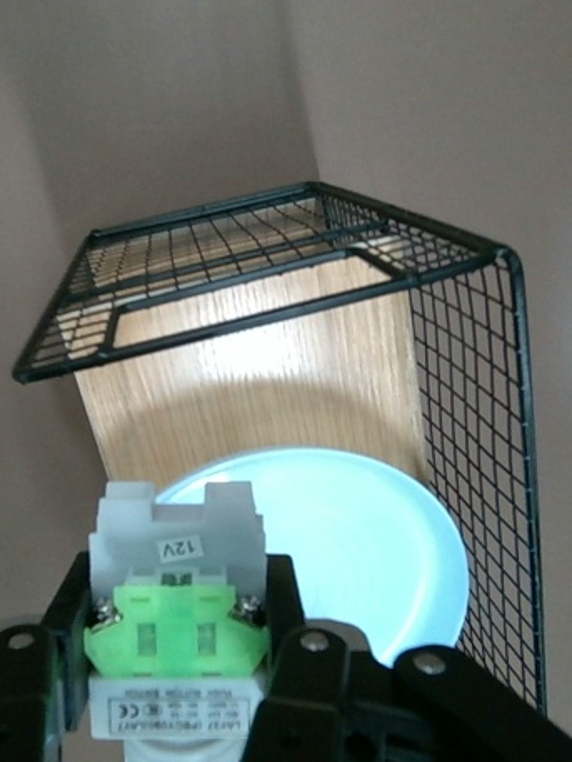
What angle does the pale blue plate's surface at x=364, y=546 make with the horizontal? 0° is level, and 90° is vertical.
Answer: 2 degrees.
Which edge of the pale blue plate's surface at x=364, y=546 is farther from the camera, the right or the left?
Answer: The right edge.
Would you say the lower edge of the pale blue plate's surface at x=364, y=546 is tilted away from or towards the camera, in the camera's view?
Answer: Away from the camera.
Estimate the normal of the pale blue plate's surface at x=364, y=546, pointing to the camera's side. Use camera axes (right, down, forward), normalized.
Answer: [0.16, 0.36, -0.92]
